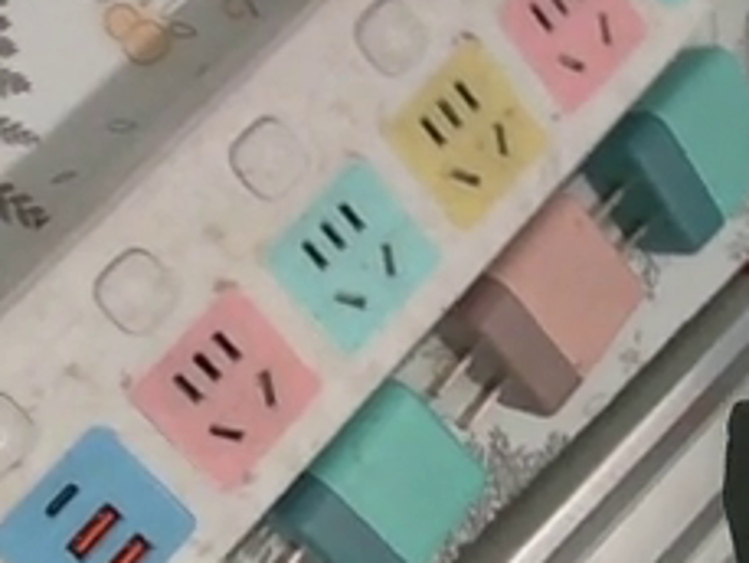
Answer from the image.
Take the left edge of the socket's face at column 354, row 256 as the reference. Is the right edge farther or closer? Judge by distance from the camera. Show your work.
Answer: Normal (right, down, forward): (0.48, 0.09, -0.87)
Result: farther
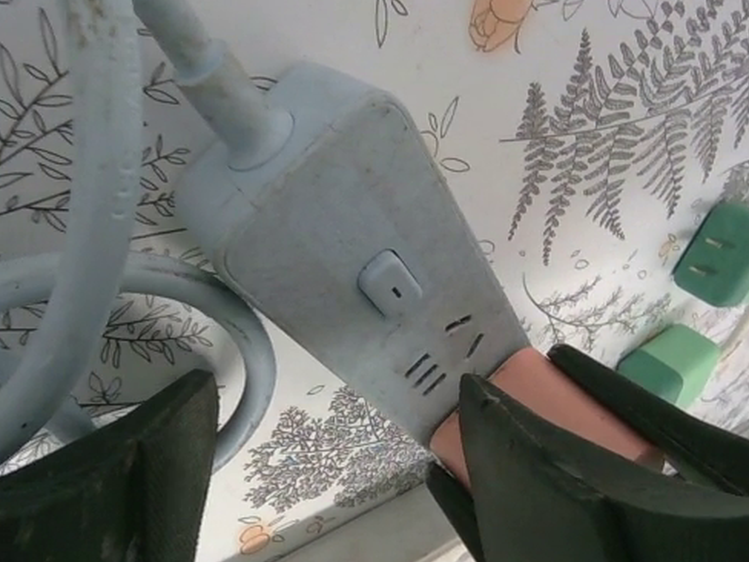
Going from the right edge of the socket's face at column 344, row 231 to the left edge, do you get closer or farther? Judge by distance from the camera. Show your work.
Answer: Normal (right, down, forward): (0.55, 0.51, -0.66)
Result: closer
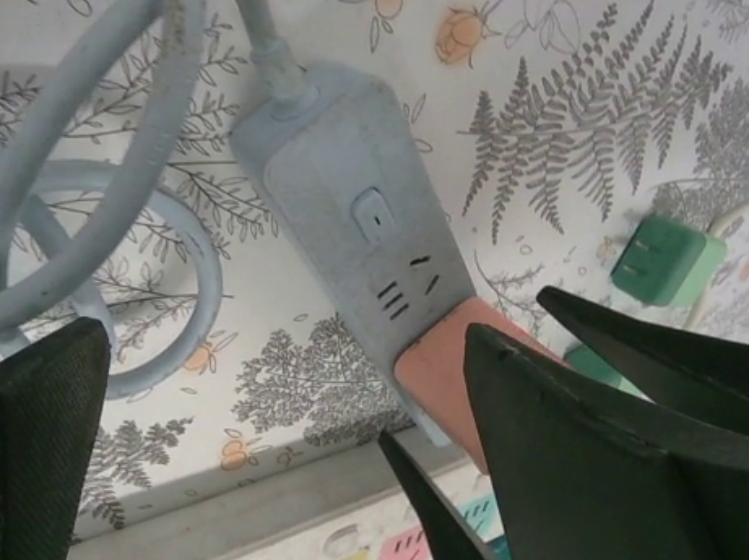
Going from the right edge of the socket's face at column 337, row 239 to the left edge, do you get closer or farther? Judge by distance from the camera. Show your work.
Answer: Normal (right, down, forward): (0.55, 0.50, -0.66)
Result: closer
